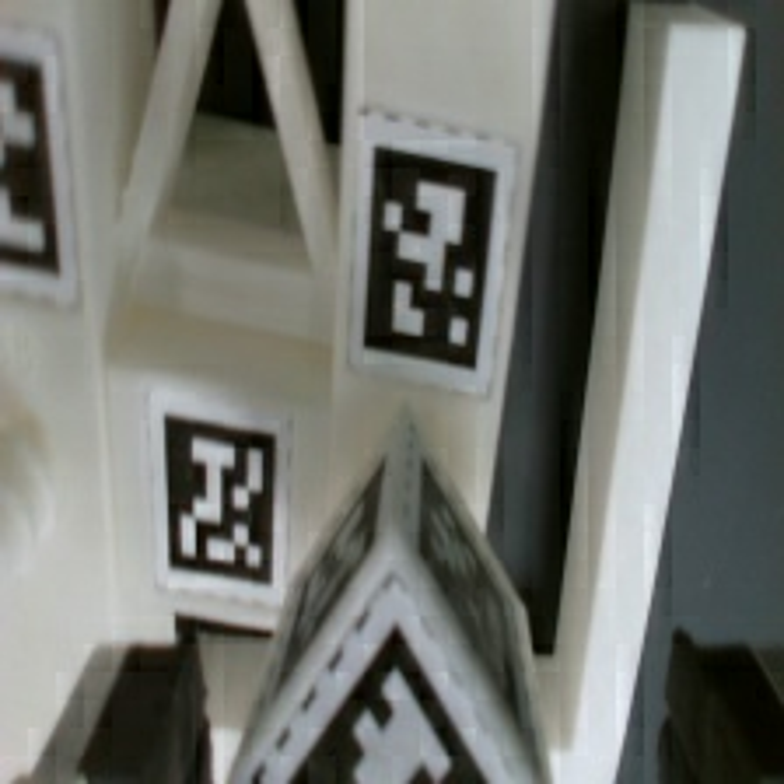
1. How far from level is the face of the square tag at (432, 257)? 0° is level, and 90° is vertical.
1°.
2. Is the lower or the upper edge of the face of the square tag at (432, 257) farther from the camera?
The lower edge.
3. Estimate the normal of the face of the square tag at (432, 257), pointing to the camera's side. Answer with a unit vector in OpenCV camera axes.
[0.00, 0.46, -0.89]
